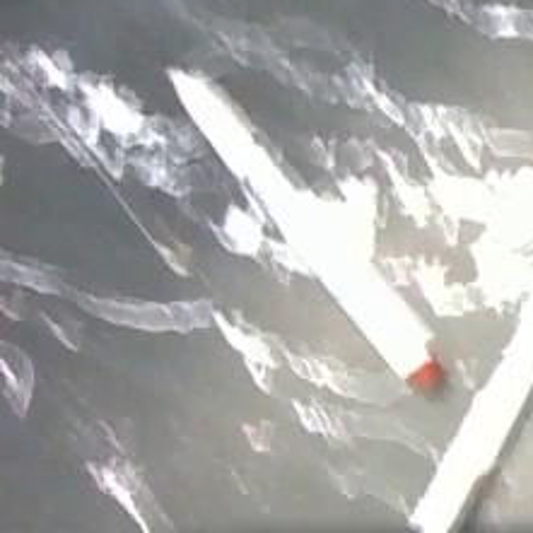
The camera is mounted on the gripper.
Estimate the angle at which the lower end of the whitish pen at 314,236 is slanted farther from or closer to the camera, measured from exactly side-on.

26 degrees closer to the camera

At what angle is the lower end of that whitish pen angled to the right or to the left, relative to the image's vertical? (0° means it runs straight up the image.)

40 degrees to the right

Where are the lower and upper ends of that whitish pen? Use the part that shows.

438,386 and 175,69

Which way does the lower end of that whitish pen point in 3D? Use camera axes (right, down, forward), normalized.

[0.51, 0.75, -0.42]

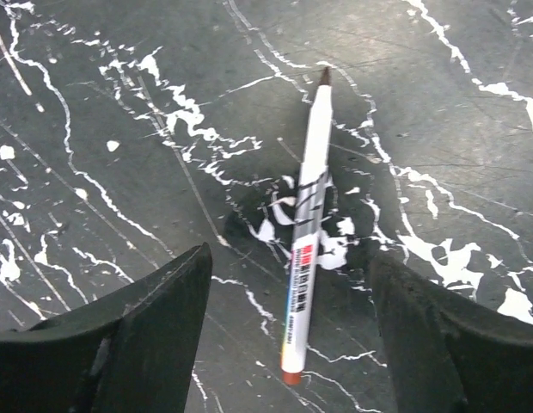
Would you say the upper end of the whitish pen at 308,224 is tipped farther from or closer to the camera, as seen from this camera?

closer to the camera

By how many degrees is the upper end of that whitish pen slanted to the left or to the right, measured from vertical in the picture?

6 degrees to the right

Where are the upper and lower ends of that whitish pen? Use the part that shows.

324,67 and 291,385

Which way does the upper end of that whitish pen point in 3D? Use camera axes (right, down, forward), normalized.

[0.08, -0.98, -0.20]

